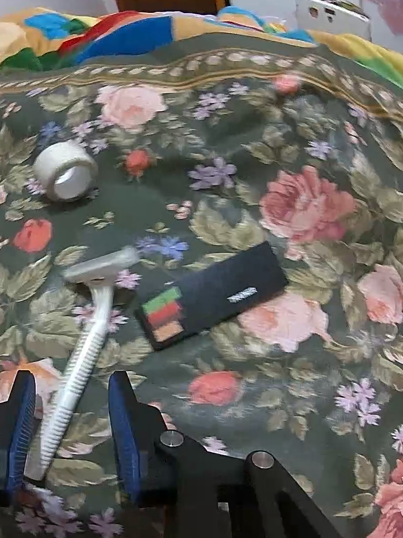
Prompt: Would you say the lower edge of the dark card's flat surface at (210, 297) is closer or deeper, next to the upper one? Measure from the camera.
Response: closer

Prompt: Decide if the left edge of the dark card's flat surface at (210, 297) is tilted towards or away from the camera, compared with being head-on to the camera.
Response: towards the camera

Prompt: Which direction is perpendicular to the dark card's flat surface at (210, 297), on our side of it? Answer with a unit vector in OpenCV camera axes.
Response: [0.19, -0.34, -0.92]

